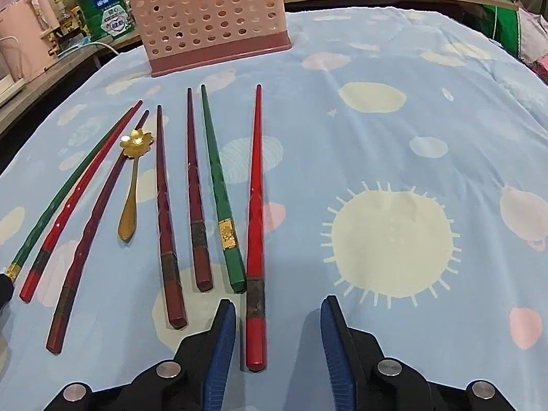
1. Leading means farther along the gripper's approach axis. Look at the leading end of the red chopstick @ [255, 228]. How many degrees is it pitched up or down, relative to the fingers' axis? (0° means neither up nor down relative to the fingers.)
34° up
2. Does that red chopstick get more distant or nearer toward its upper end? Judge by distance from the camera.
more distant
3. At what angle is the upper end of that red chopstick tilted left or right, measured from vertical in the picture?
1° right
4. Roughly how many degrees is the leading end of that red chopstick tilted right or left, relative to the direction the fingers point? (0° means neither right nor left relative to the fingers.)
3° left
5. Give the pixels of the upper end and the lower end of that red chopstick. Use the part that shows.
[258, 85] and [256, 371]
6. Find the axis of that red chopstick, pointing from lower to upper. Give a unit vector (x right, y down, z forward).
x=-0.03, y=-0.70, z=0.71
